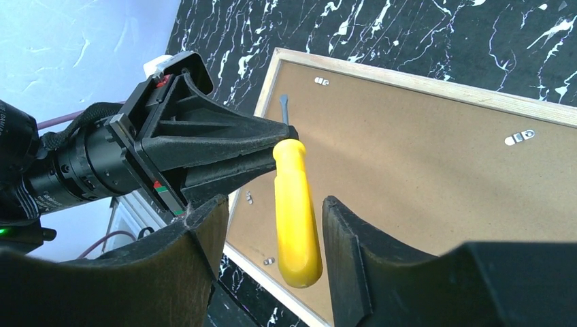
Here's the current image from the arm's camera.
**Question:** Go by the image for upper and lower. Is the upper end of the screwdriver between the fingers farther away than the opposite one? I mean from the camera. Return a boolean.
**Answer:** true

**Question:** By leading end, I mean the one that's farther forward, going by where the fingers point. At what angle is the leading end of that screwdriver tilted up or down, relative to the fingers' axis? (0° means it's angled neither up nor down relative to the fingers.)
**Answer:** 3 deg down

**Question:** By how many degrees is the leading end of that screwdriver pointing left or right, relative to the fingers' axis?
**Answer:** 3 deg left

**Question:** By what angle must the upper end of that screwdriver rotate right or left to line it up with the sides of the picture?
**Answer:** turn it 5 deg right

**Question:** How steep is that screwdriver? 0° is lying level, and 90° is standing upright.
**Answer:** 26 deg

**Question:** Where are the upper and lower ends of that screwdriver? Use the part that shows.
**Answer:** column 287, row 139 and column 301, row 288

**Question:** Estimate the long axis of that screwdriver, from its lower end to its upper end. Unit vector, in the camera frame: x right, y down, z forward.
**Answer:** x=-0.07, y=-0.72, z=0.69

